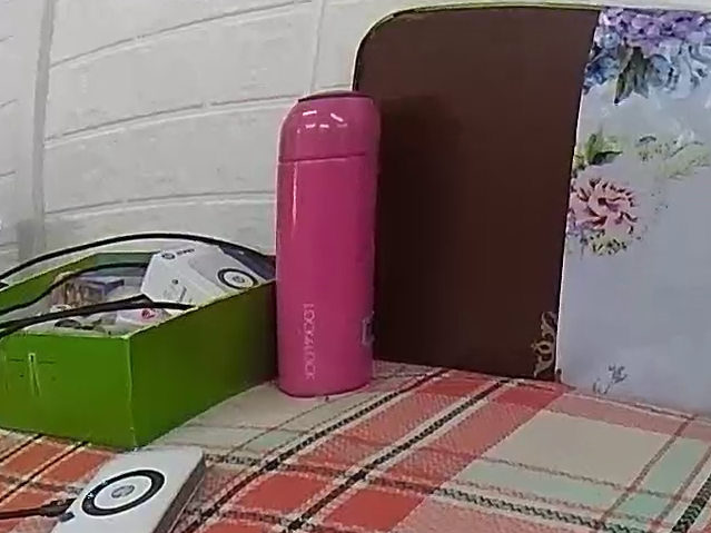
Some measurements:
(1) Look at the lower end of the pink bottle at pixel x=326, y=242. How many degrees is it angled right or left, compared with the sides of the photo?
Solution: 2 degrees left
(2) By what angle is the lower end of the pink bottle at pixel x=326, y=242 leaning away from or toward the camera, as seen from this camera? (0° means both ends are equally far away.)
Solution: 5 degrees away
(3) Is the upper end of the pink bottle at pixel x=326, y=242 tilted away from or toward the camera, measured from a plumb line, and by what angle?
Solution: 5 degrees away
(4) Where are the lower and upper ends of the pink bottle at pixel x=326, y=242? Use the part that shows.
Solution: x=326, y=394 and x=335, y=92
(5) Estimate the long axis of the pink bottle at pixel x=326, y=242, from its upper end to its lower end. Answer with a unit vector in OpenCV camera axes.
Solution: x=0.03, y=0.99, z=0.12
